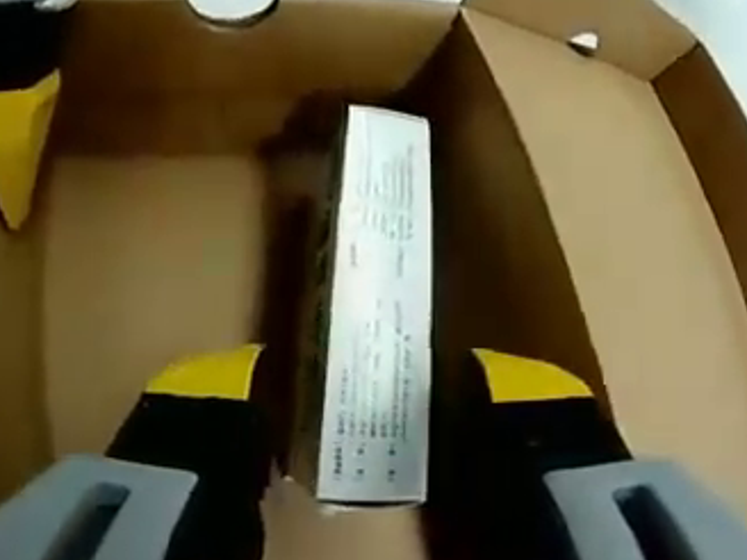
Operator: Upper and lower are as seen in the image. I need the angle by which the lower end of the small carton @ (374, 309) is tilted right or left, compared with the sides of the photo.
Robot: 4 deg left
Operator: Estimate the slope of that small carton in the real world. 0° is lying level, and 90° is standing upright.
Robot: 1 deg
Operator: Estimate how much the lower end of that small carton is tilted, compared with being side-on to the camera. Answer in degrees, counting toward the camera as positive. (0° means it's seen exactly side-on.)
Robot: 19
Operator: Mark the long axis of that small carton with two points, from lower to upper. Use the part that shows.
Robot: (358, 506) and (386, 107)
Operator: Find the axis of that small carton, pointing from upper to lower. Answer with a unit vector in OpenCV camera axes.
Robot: [-0.06, 0.94, -0.34]
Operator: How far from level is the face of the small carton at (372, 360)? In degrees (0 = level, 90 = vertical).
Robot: 3 deg
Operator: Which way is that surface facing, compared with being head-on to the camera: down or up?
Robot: up
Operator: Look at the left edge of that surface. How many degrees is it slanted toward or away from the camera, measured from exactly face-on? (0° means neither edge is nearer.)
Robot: 20 deg toward
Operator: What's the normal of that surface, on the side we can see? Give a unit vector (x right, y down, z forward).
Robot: [0.34, -0.31, -0.89]
